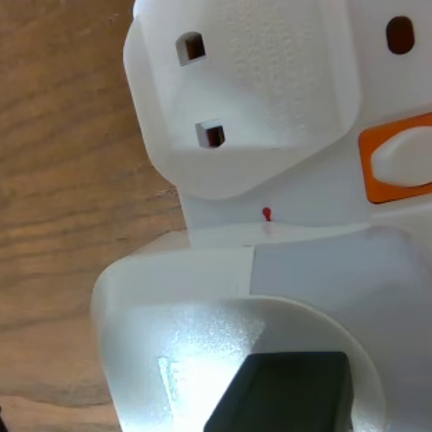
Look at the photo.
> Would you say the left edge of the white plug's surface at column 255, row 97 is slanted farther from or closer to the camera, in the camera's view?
Farther from the camera
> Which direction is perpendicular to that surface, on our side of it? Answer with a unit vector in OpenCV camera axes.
x=-0.36, y=0.24, z=-0.90
